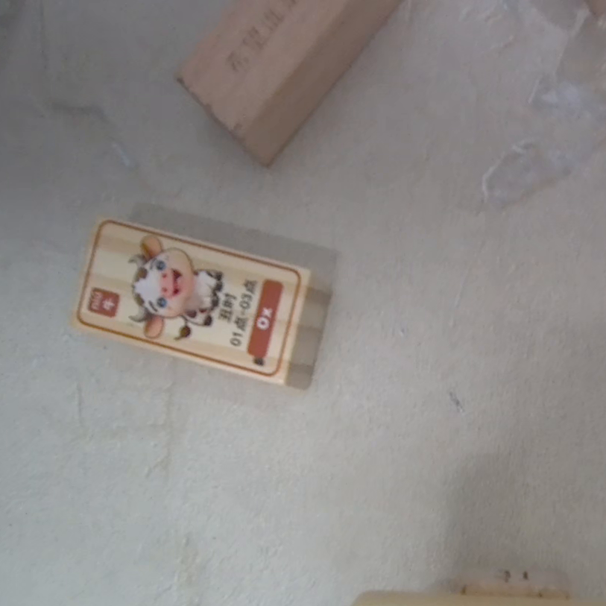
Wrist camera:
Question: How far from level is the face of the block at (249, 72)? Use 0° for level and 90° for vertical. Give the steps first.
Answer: Normal (right, down, forward): x=-0.38, y=-0.23, z=-0.90
Up: x=-0.40, y=-0.25, z=-0.88
Result: 2°

